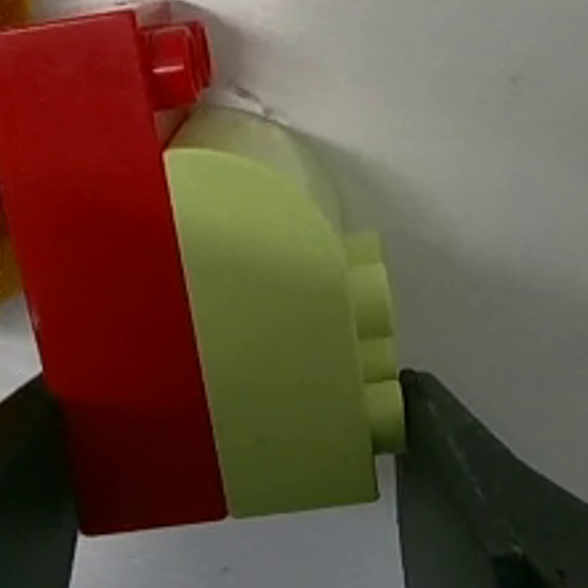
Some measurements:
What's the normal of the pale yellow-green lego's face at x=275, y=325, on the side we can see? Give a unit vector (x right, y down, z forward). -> [-0.03, 0.28, -0.96]
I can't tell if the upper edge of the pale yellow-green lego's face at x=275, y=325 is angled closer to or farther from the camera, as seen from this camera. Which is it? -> closer to the camera
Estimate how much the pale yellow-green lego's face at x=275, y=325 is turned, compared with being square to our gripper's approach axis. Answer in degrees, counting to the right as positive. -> -2
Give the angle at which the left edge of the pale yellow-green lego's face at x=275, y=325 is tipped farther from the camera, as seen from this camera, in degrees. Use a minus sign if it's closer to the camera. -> 3
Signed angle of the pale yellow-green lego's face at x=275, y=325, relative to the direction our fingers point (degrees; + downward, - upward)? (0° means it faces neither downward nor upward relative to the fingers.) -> -36
